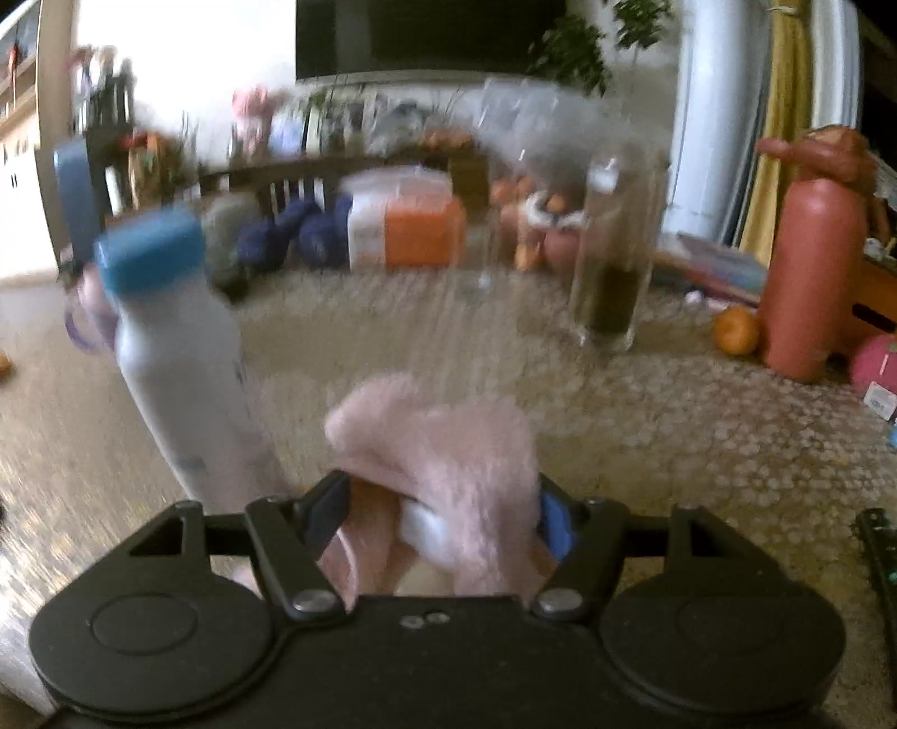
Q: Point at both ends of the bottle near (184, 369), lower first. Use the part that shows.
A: (244, 517) and (146, 214)
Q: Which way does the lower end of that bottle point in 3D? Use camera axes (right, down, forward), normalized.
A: (0.01, 0.88, 0.48)
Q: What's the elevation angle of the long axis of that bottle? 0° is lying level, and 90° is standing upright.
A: 83°
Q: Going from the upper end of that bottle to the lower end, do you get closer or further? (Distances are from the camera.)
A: further
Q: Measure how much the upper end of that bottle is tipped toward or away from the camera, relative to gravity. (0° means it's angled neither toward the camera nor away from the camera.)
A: 6° away
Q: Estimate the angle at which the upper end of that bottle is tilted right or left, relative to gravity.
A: 2° right
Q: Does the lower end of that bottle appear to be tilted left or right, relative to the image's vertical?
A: right
